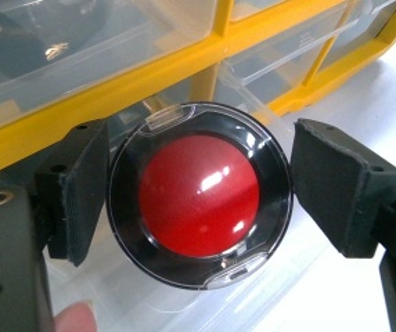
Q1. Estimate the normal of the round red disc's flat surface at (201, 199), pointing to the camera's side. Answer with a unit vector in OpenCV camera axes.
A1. (0.12, -0.13, -0.98)

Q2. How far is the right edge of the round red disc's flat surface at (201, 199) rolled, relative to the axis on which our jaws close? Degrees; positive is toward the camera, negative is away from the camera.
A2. -4

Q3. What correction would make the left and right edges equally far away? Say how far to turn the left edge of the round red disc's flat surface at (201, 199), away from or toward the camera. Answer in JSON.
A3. {"turn": "away", "degrees": 8}

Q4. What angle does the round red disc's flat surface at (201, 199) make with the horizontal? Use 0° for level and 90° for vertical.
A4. 24 deg

